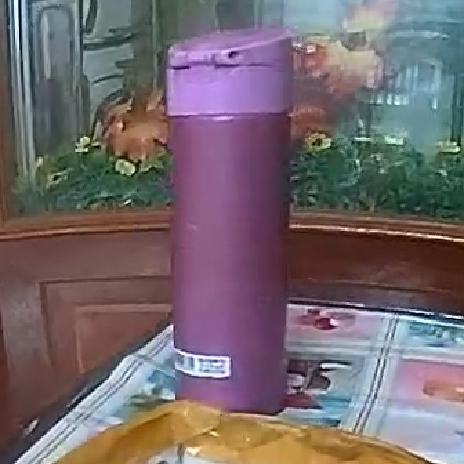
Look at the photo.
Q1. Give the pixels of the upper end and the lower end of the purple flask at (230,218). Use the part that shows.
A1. (235,26) and (229,414)

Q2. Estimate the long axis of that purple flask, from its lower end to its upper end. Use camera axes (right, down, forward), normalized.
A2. (0.00, -0.99, -0.17)

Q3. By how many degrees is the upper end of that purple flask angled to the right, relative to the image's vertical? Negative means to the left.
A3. 1

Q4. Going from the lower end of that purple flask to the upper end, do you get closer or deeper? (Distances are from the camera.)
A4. closer

